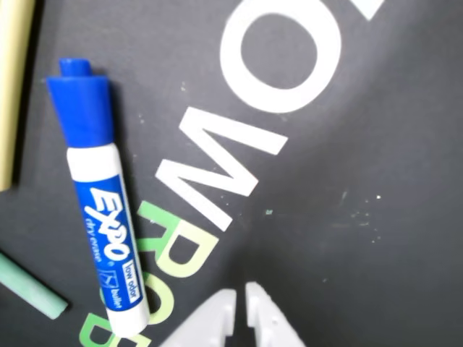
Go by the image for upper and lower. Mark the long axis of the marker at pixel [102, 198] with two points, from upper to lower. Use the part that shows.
[71, 58] and [133, 335]
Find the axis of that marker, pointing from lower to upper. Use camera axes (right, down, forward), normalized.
[-0.02, -0.94, -0.35]
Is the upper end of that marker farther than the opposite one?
No
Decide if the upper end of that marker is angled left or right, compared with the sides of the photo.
Left
